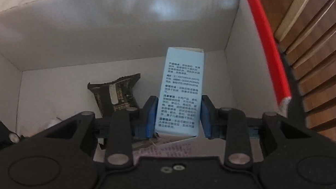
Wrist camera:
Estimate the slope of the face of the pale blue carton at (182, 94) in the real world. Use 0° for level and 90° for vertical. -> 7 degrees
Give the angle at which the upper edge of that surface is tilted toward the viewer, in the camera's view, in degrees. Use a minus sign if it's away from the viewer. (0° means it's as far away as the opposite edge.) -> -22
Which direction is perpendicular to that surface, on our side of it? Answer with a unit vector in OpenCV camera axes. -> (0.04, -0.37, -0.93)
